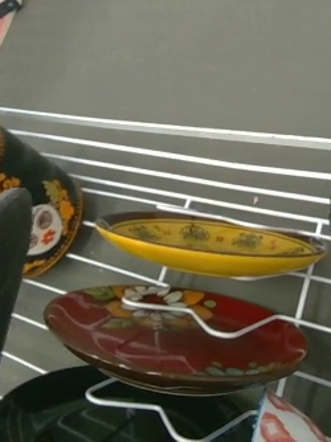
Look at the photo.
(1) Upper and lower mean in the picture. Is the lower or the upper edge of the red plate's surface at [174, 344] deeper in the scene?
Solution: the upper edge
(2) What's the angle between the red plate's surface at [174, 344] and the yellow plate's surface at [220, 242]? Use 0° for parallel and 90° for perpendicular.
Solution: 12 degrees
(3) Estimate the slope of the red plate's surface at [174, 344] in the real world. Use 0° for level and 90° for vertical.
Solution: 64 degrees
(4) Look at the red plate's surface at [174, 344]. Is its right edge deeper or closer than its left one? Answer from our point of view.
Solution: deeper
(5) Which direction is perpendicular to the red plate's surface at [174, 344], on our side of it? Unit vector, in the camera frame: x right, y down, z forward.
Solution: [0.13, -0.98, -0.16]
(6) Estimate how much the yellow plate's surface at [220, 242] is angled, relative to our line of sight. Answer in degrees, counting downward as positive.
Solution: -70
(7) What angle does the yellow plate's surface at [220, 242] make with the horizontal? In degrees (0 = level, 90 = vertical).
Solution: 52 degrees
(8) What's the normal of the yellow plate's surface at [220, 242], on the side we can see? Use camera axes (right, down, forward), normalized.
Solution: [-0.02, -0.95, -0.30]
